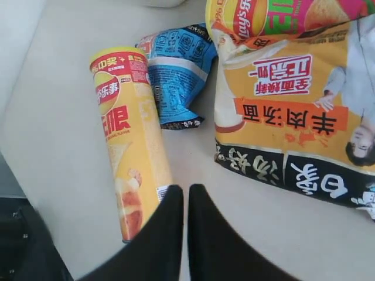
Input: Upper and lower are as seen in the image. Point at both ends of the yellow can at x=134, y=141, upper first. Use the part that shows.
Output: x=118, y=47 and x=149, y=236
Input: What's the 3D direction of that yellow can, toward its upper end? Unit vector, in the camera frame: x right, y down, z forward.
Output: x=-0.20, y=-0.97, z=0.16
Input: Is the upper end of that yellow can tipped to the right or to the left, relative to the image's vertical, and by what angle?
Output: left by 10 deg
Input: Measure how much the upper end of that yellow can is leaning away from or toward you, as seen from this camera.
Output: away by 12 deg
